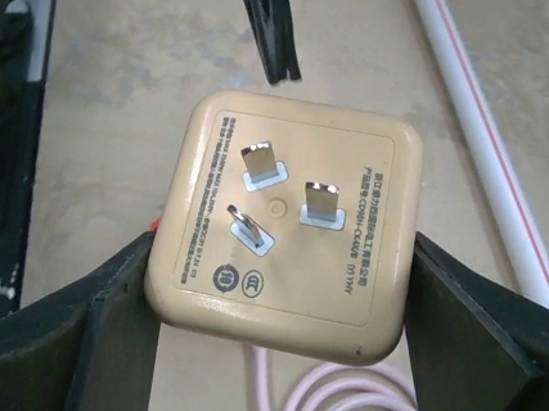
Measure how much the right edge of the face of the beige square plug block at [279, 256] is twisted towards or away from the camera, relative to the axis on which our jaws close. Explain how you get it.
Normal (right, down, forward): [-0.07, -0.29, -0.95]
Line between the fingertips: [1.00, 0.00, -0.03]
Result: towards the camera by 3 degrees
